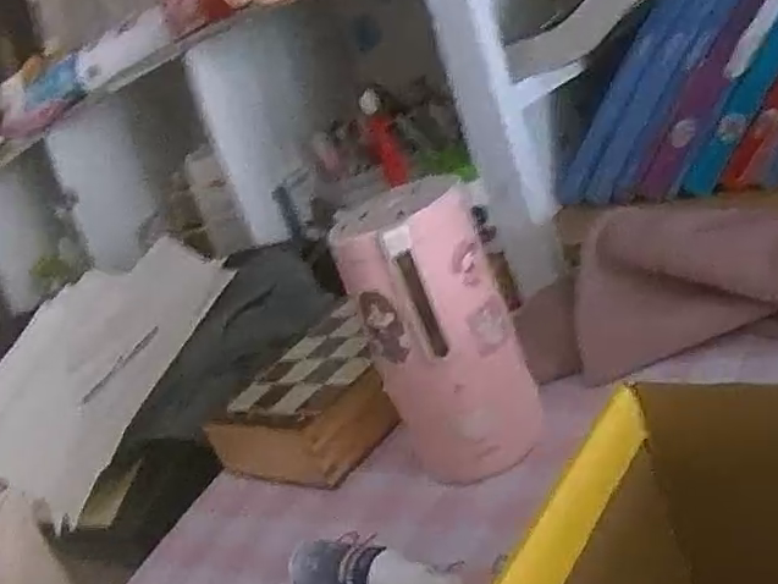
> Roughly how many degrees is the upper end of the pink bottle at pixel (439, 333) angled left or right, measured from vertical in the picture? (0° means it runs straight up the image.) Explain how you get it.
Ends: upper (389, 190); lower (496, 473)
Result: 21° left
